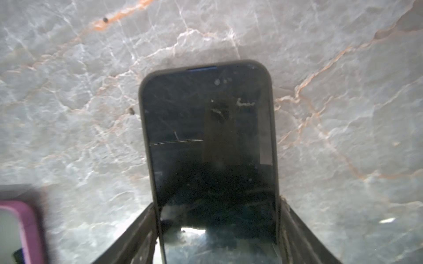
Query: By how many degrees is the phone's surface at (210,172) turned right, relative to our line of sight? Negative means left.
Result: -5
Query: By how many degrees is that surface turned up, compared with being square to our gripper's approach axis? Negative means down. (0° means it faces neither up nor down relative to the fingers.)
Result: 21
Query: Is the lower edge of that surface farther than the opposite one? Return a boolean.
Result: true
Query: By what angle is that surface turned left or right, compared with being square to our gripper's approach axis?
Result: 3 degrees left
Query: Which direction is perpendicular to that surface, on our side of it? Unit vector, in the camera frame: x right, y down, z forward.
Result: [-0.07, 0.13, -0.99]
